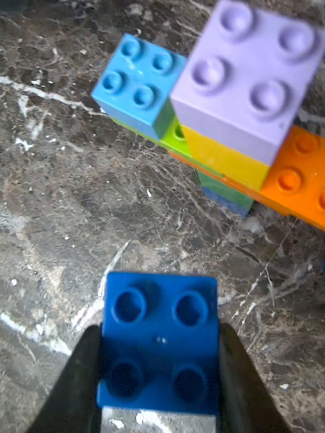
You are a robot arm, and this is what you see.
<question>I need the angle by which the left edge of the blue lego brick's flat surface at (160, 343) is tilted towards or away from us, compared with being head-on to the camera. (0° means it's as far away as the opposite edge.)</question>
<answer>2° away</answer>
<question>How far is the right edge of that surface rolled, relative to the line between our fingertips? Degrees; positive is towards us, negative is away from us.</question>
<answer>3</answer>
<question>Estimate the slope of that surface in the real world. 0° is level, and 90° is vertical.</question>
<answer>11°</answer>
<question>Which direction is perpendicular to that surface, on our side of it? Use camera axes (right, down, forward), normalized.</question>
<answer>x=-0.02, y=-0.18, z=-0.98</answer>
